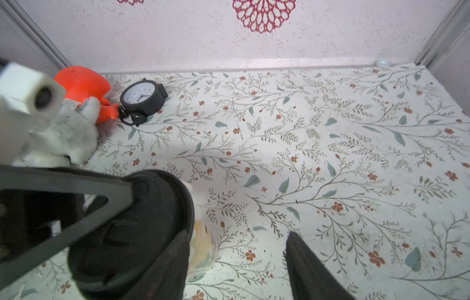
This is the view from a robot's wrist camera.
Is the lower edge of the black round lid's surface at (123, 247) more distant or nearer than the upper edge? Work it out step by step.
Normal (right, down, forward): x=-0.14, y=-0.67, z=-0.73
Result: Nearer.
